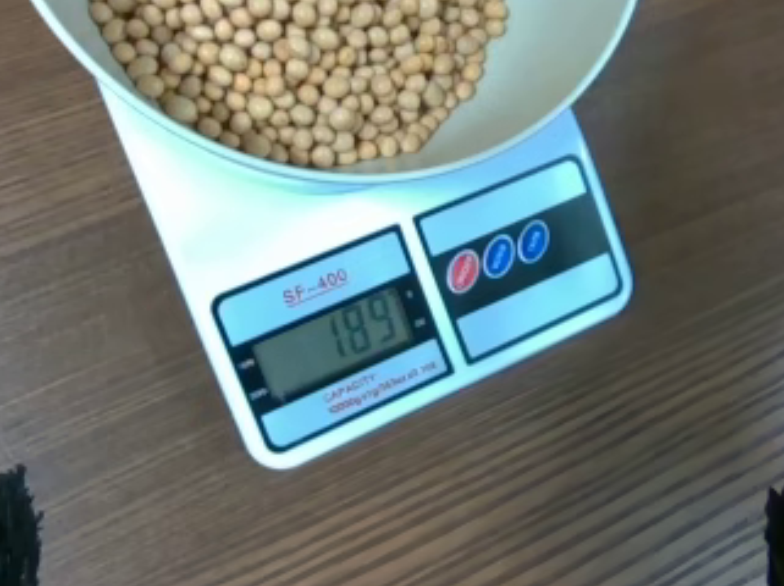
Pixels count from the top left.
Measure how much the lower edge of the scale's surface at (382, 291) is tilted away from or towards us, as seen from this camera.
away from us by 3°

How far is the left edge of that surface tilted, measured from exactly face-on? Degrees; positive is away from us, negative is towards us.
-14

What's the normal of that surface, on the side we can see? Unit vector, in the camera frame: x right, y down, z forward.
(0.25, 0.05, -0.97)

